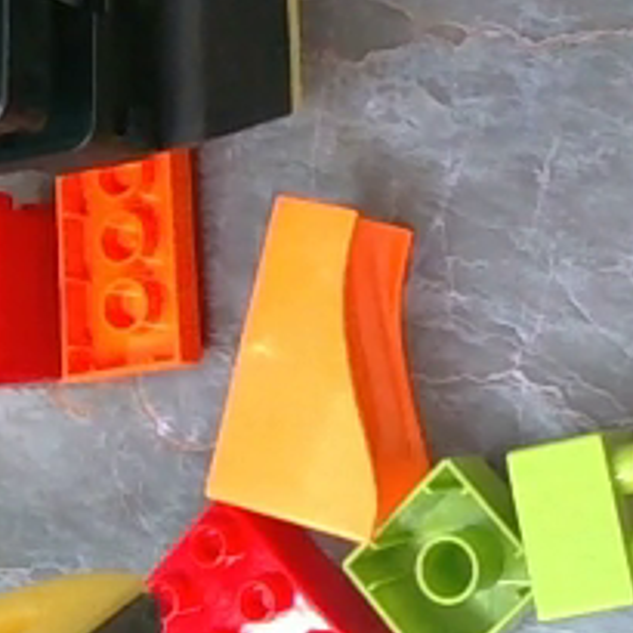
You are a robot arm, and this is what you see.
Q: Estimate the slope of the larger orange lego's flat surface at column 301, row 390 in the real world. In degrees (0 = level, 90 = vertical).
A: 1°
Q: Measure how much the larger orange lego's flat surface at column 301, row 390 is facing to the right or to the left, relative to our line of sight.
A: to the left by 27°
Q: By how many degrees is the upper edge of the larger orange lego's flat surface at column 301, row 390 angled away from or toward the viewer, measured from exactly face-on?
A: away from the viewer by 2°
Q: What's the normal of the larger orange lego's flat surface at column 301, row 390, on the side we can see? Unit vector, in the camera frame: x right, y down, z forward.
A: x=-0.44, y=-0.08, z=-0.89
